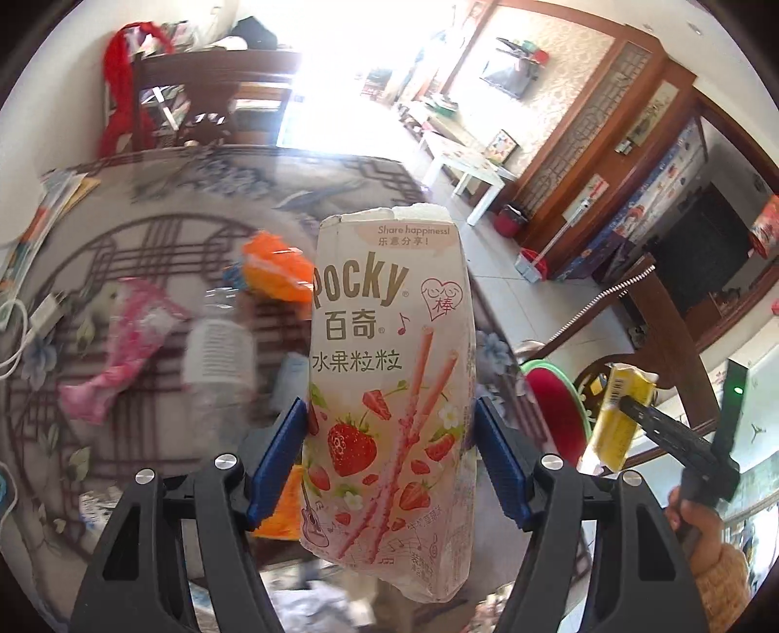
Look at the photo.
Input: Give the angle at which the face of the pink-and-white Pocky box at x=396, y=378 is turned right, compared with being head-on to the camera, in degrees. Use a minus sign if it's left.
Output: 0
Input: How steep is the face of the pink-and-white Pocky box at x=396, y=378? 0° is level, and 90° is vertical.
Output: 37 degrees
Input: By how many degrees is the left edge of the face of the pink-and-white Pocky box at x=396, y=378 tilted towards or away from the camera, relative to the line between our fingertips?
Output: away from the camera by 2 degrees
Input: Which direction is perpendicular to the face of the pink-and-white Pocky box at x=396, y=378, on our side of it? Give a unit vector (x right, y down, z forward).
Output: (-0.03, -0.12, -0.99)
